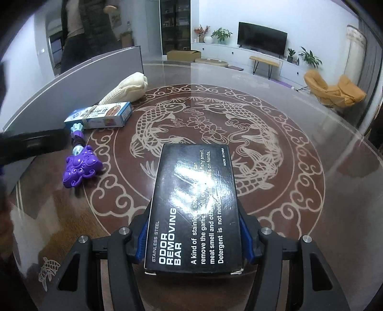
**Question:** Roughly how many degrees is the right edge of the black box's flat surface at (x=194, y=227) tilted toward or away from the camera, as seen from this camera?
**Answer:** Away by 1 deg

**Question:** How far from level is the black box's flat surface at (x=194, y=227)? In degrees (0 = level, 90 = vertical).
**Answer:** 5 deg

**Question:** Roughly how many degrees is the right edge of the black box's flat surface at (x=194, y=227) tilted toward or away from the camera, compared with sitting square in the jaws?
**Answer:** 0 deg

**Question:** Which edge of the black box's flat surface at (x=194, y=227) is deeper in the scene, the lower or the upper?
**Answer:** Upper

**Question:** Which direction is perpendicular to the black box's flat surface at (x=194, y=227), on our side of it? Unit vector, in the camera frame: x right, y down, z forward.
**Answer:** (0.00, -0.73, -0.69)

